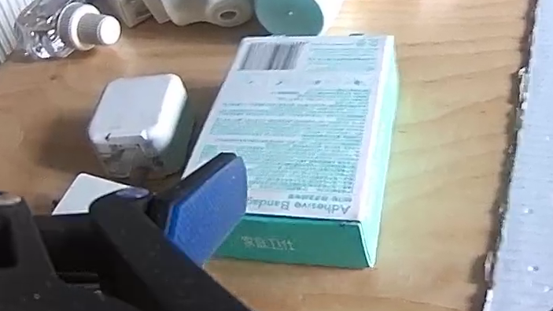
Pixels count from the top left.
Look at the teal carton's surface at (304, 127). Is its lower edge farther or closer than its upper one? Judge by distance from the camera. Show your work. Normal (right, down, forward): x=-0.24, y=-0.64, z=-0.73
Result: closer
